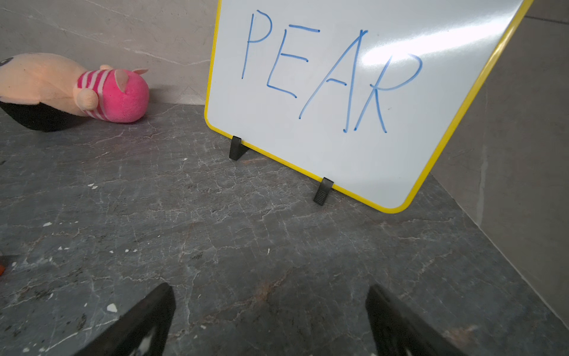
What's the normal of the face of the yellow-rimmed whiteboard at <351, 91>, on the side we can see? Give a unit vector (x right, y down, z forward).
[-0.42, 0.21, -0.88]
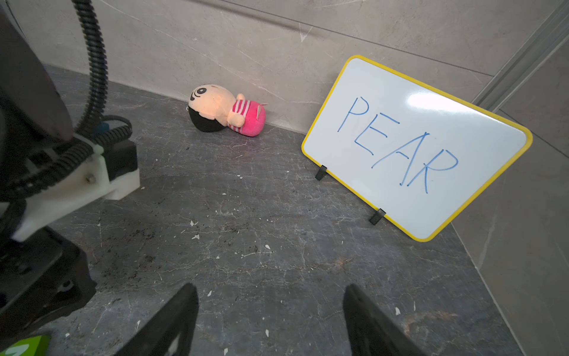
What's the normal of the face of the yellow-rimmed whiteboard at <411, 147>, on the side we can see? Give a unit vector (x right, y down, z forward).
[-0.52, 0.07, -0.85]
